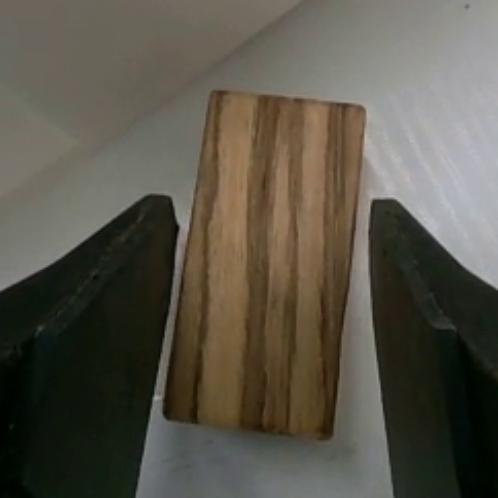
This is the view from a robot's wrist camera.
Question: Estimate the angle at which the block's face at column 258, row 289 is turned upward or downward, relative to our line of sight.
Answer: Upward by 5 degrees.

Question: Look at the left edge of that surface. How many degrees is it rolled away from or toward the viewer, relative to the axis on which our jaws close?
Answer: Toward the viewer by 1 degree.

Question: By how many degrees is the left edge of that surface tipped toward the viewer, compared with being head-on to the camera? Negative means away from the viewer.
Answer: -2

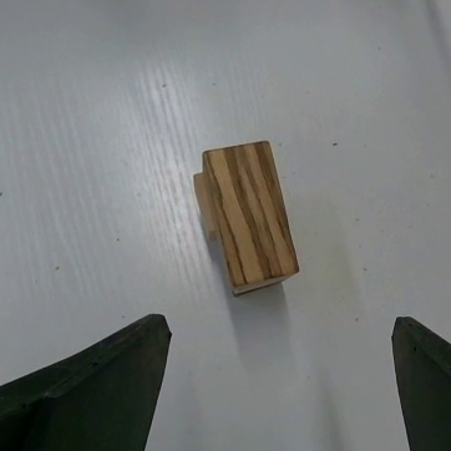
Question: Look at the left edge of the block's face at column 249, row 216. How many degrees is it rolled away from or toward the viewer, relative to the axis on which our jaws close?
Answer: Toward the viewer by 9 degrees.

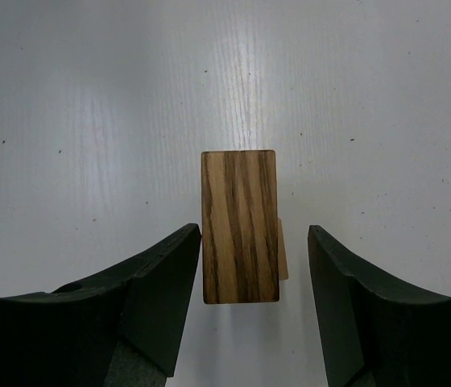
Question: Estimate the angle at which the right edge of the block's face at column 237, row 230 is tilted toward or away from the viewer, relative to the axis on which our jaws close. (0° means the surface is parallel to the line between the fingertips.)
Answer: Away from the viewer by 3 degrees.

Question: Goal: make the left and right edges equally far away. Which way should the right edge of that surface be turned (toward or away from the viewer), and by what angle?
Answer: Turn it away from the viewer by 3 degrees.

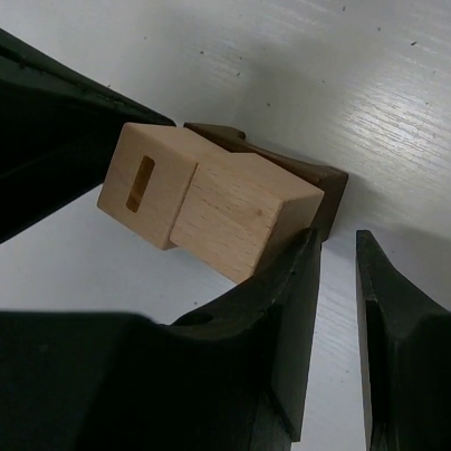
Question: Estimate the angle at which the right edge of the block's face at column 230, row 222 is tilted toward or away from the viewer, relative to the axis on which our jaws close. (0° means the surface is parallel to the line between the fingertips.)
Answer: Toward the viewer by 18 degrees.

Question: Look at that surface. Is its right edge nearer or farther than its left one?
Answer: Nearer.

